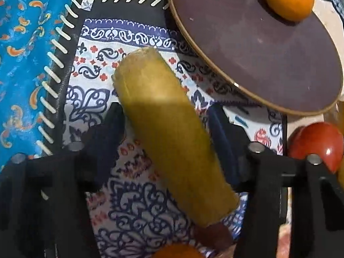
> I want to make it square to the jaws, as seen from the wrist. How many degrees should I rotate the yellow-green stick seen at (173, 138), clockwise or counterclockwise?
Turn it clockwise by 30°
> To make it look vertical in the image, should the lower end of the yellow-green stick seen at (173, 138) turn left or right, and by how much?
Turn it left by 27°
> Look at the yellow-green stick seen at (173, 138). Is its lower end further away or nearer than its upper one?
Further away
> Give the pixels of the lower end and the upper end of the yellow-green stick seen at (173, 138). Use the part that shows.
(219, 220) and (132, 52)
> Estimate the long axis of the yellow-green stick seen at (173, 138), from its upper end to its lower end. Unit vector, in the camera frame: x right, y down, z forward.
(0.45, 0.89, 0.08)
